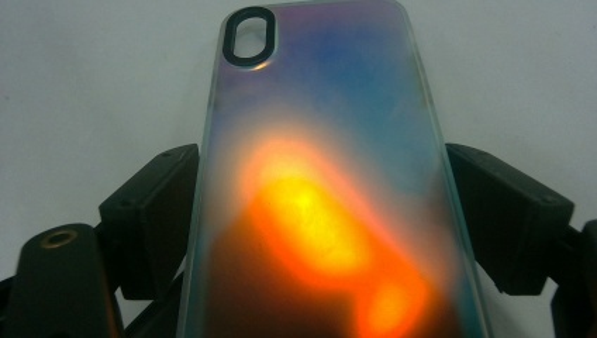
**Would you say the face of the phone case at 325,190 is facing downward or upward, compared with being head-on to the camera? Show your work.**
Normal (right, down, forward): [-0.09, -0.44, -0.90]
Result: up

